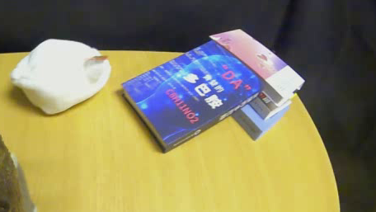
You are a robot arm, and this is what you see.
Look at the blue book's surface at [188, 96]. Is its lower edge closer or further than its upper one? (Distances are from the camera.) Closer
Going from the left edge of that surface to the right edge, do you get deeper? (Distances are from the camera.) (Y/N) Y
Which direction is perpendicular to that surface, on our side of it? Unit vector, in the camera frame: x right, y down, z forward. [0.12, -0.58, -0.81]
